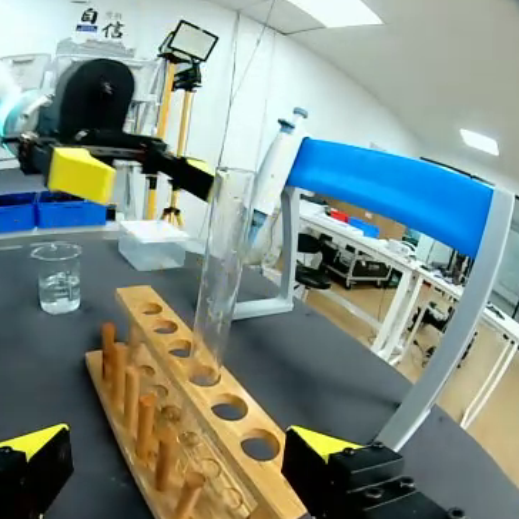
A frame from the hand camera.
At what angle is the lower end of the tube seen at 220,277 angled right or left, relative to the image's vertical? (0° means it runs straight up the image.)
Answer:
10° left
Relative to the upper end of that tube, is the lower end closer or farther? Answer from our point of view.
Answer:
farther
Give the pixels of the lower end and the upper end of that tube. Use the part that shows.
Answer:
200,385 and 237,168
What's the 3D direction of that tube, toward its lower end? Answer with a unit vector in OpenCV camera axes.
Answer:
(-0.21, 0.94, 0.27)
